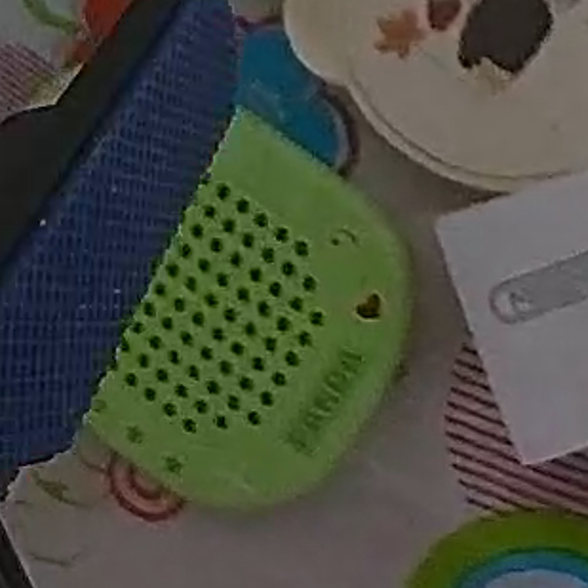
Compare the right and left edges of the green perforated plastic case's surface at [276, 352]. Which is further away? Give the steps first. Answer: Normal (right, down, forward): x=-0.34, y=-0.02, z=-0.94
Result: The left edge.
